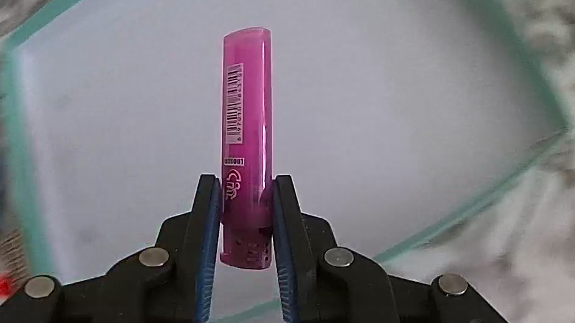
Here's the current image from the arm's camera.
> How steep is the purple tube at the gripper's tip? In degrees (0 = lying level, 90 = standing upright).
12 deg
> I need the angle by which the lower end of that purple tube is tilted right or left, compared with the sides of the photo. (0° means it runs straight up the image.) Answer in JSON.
{"direction": "none", "degrees": 0}
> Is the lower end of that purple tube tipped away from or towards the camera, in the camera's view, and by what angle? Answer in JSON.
{"direction": "away", "degrees": 3}
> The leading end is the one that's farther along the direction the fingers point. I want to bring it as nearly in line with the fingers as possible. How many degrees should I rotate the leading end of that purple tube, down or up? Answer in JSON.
{"turn": "down", "degrees": 68}
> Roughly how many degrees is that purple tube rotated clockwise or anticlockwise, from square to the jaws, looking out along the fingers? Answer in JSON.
{"direction": "anticlockwise", "degrees": 1}
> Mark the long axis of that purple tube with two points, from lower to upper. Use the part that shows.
[246, 269] and [244, 27]
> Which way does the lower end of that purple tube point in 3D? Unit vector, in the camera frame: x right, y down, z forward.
(0.01, 1.00, 0.08)
